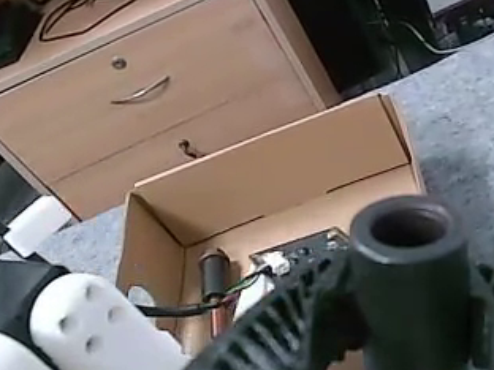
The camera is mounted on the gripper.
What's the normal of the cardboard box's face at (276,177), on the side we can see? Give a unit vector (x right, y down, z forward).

(-0.03, 0.63, -0.77)

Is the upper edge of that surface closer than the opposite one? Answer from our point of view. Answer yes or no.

Yes

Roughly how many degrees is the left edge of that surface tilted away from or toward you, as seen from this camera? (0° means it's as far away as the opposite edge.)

0°

